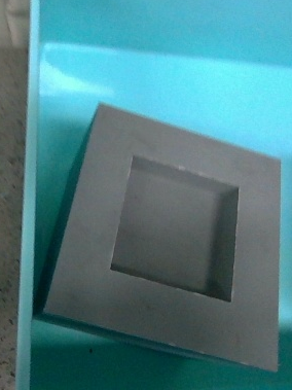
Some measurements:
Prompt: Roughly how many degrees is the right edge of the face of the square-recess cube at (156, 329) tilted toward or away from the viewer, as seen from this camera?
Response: away from the viewer by 21 degrees

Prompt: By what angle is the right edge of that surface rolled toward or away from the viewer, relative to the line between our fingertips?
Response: away from the viewer by 11 degrees

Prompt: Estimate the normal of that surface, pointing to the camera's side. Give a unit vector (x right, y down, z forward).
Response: x=0.34, y=-0.33, z=-0.88

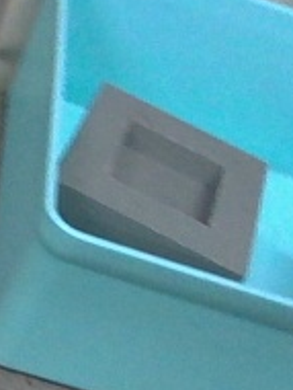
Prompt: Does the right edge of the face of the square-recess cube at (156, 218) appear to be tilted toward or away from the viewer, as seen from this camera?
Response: away from the viewer

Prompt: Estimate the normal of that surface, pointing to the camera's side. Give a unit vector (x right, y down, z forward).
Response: x=0.44, y=-0.70, z=-0.56

